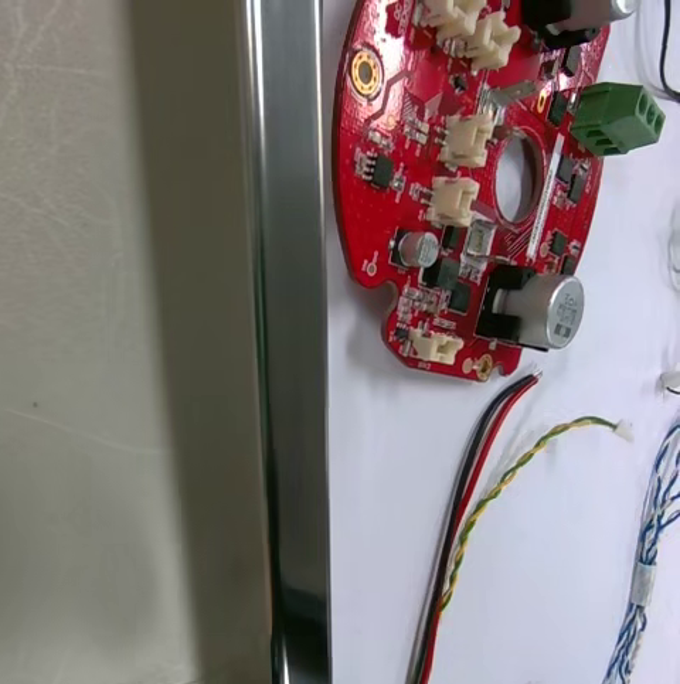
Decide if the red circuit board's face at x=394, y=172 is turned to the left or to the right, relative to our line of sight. To the right
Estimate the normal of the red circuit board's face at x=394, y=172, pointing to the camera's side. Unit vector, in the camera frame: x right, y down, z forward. (0.60, 0.10, -0.79)
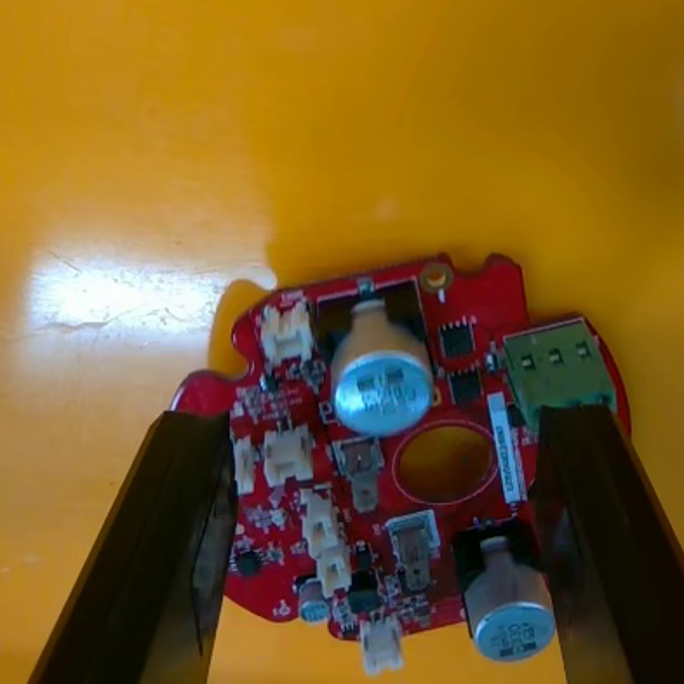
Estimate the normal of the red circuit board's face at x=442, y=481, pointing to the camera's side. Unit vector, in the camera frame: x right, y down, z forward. (-0.01, 0.57, -0.82)
